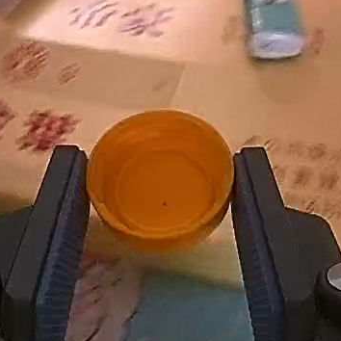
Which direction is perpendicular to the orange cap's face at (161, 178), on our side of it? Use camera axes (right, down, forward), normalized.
(-0.14, -0.24, -0.96)
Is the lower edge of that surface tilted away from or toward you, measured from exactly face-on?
toward me
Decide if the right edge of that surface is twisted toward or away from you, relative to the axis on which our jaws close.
toward me
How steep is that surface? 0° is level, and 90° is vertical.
20 deg
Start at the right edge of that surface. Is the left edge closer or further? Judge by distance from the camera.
further
